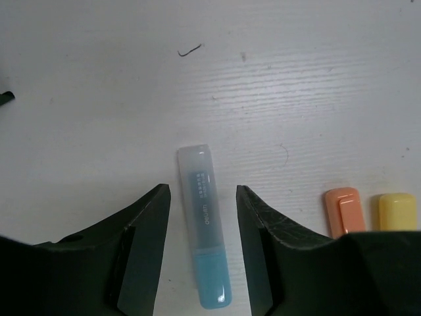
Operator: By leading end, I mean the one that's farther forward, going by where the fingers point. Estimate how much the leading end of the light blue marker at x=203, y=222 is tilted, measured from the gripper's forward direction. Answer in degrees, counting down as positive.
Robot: -35
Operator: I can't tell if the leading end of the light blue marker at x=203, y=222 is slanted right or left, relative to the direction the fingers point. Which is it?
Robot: left
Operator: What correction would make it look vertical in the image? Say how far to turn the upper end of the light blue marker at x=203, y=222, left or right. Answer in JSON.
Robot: {"turn": "right", "degrees": 8}
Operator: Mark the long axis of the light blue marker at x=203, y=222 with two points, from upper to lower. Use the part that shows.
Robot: x=192, y=145 and x=214, y=308
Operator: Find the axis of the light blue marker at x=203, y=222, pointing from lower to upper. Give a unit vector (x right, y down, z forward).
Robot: x=-0.14, y=-0.99, z=0.09
